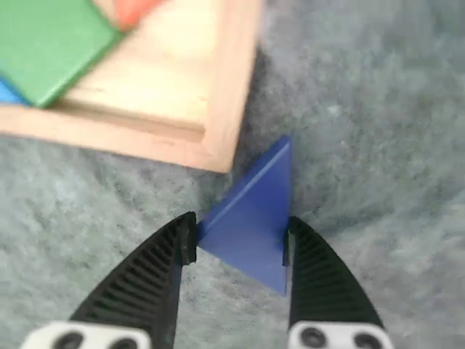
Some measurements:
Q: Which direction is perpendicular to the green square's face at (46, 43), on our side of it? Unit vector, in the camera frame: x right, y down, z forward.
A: [-0.05, 0.40, -0.92]
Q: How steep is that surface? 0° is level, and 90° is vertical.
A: 4°
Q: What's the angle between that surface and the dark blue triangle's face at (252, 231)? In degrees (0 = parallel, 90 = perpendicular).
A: 7°
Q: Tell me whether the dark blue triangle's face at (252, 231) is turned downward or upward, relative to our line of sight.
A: Down
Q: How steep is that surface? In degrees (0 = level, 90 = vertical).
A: 5°
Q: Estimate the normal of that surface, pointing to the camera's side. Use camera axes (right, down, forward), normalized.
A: [0.03, 0.49, -0.87]
